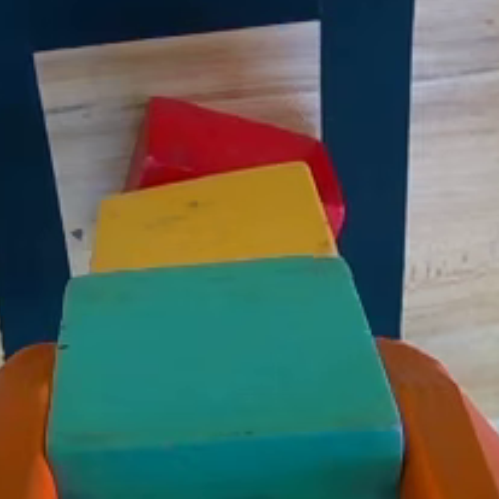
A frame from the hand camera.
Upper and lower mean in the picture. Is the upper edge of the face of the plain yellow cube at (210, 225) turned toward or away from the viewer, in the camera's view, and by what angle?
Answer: 59 deg away
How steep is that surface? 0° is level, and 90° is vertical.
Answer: 84 deg
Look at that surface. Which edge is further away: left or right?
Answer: left
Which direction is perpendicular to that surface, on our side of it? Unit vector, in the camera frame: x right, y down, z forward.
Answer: [-0.16, -0.83, -0.54]
